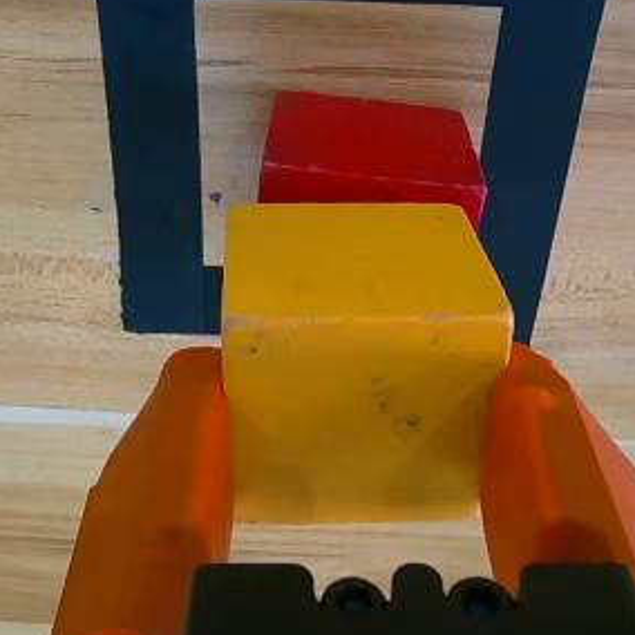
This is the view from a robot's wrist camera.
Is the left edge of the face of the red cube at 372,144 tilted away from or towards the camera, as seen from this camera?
Towards
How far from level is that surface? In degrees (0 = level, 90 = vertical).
90°
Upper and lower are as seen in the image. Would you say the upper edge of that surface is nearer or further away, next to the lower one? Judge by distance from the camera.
Further away
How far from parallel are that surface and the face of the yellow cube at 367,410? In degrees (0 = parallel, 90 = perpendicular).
89°
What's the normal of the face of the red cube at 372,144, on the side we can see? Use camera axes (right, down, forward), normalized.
(0.11, -0.84, -0.53)
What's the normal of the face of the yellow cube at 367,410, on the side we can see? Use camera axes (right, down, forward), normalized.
(0.03, 0.53, -0.85)
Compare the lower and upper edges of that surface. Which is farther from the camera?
Lower
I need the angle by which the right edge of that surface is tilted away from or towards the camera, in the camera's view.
Away by 5°
